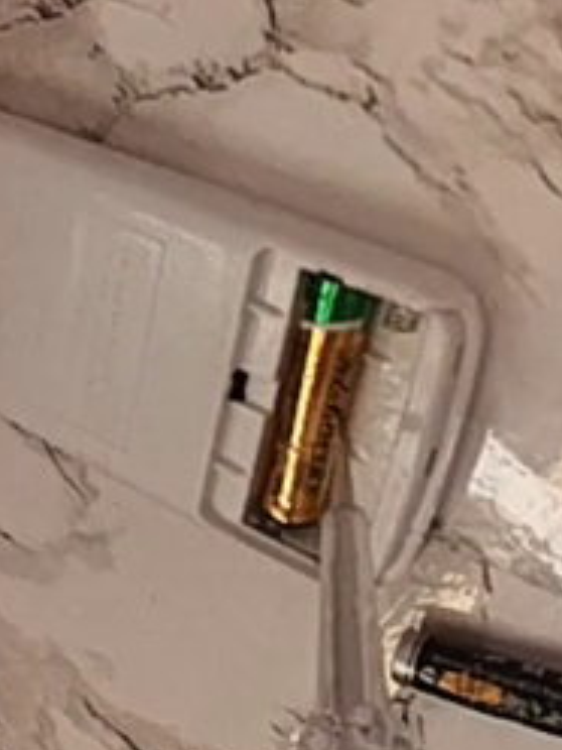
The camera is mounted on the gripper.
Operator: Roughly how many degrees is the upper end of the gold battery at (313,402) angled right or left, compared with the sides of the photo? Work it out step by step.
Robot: Ends: upper (343,278); lower (283,525)
Result: Right by 14°
